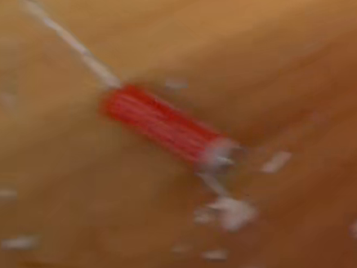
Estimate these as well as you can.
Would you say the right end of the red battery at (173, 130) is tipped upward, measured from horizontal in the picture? No.
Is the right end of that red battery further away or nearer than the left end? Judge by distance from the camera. Nearer.
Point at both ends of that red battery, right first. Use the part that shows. (230, 164) and (112, 92)
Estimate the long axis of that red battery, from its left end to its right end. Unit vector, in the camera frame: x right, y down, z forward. (0.69, 0.52, -0.49)
